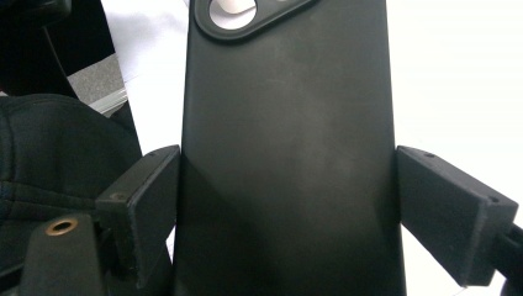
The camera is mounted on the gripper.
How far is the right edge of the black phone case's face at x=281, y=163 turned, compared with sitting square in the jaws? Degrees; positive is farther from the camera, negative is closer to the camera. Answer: -2
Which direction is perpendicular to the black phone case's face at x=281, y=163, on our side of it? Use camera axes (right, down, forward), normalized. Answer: x=-0.02, y=-0.13, z=-0.99
